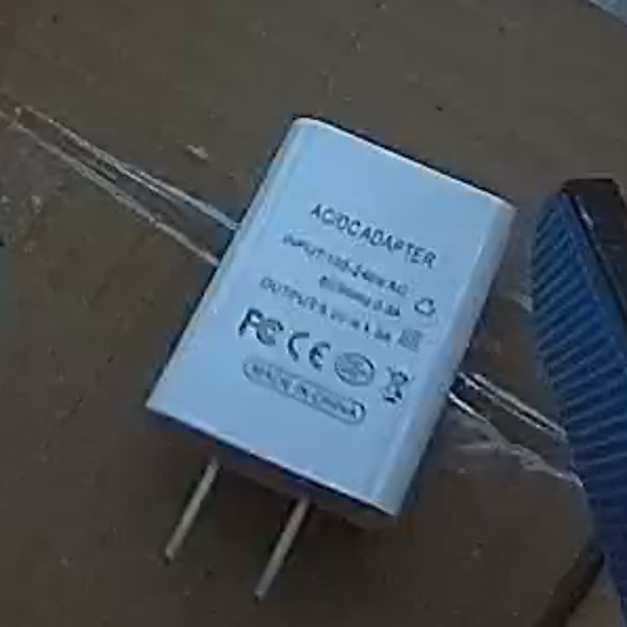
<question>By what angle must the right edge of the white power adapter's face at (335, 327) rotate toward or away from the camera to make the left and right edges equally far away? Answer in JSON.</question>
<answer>{"turn": "toward", "degrees": 1}</answer>
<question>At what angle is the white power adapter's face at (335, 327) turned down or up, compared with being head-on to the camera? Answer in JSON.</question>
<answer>{"direction": "up", "degrees": 15}</answer>
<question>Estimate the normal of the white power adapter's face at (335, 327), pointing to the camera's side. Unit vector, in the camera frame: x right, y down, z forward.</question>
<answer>x=0.00, y=-0.27, z=-0.96</answer>
